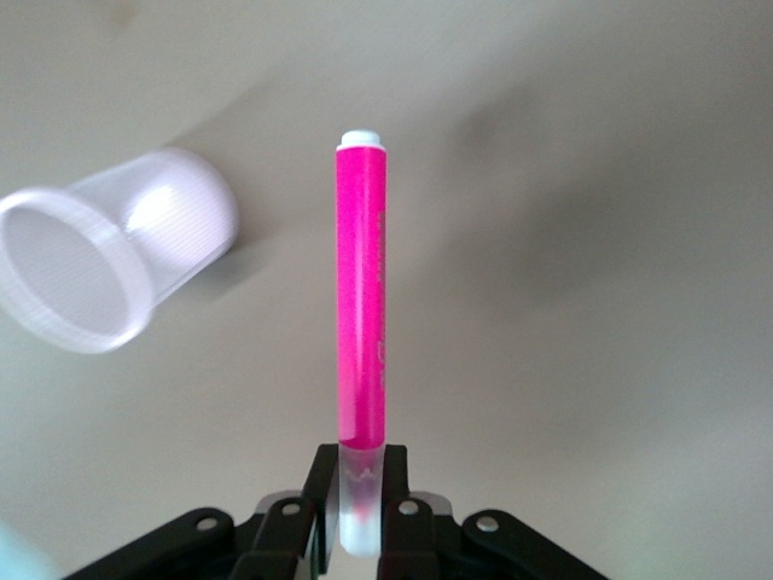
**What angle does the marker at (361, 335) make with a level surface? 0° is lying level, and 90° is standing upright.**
24 degrees

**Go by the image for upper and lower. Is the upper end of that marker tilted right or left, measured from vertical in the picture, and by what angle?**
right by 1 degree

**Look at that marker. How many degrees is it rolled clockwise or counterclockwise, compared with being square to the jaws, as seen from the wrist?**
clockwise by 3 degrees

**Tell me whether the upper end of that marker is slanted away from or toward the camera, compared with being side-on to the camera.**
toward

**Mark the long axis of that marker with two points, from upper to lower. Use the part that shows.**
(364, 130) and (358, 555)

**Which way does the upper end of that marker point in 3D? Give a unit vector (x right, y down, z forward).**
[0.02, -0.99, -0.13]

